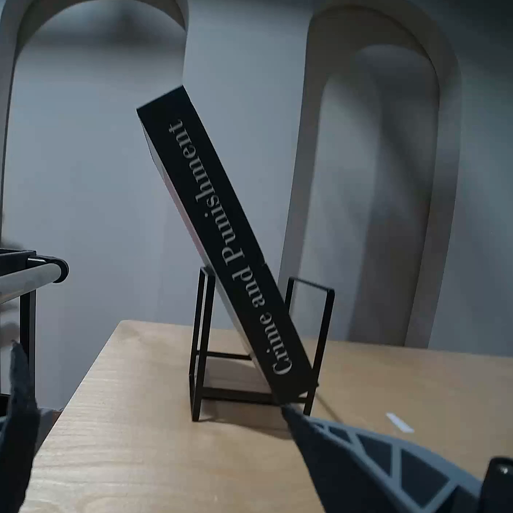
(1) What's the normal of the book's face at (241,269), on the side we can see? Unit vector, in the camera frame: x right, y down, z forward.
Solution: x=0.23, y=0.07, z=-0.97
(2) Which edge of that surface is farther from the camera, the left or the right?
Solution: right
